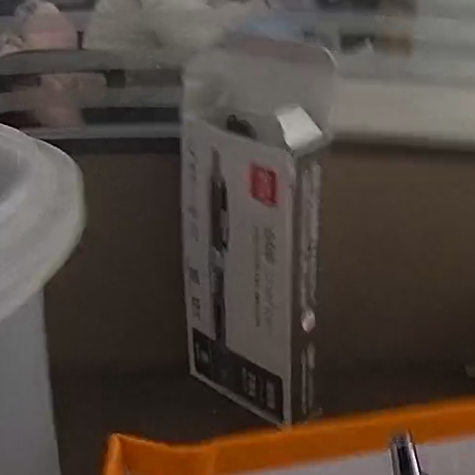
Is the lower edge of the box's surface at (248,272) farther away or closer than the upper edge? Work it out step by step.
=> Normal (right, down, forward): [-0.72, 0.32, -0.61]
Result: farther away
